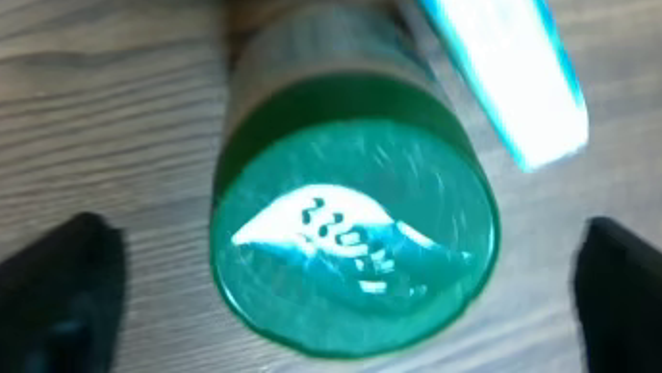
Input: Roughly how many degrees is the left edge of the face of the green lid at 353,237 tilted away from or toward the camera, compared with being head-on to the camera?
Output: toward by 5 degrees
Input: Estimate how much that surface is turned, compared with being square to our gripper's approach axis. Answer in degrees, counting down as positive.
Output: -12
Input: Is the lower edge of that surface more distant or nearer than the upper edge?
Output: more distant
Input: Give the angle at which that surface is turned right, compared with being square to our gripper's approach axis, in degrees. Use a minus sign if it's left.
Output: 3
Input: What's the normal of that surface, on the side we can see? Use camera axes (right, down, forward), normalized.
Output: [0.05, 0.48, -0.88]
